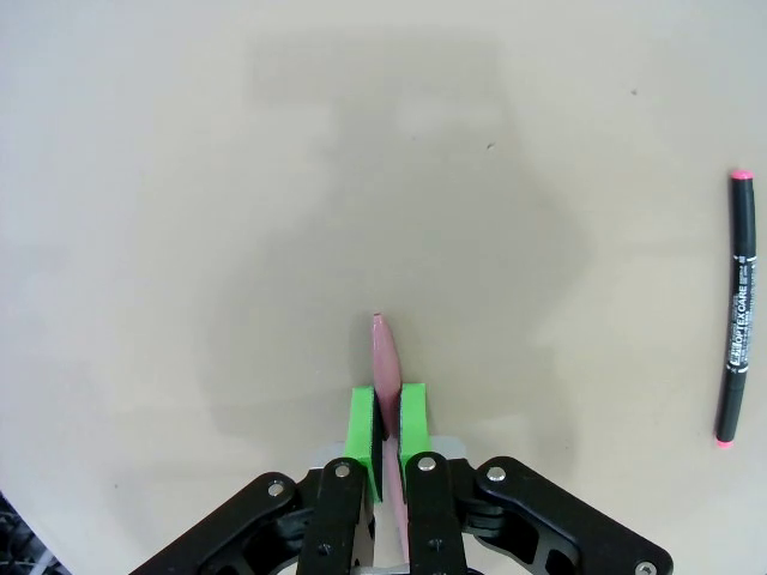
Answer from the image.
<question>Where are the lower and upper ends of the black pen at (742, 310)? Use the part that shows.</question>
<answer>(721, 448) and (740, 170)</answer>
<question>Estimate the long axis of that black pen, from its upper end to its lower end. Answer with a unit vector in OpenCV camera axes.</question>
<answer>[0.26, 0.92, 0.29]</answer>
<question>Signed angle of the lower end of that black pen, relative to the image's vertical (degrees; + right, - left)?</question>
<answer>-4</answer>
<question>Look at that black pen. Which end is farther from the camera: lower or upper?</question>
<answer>Lower.</answer>
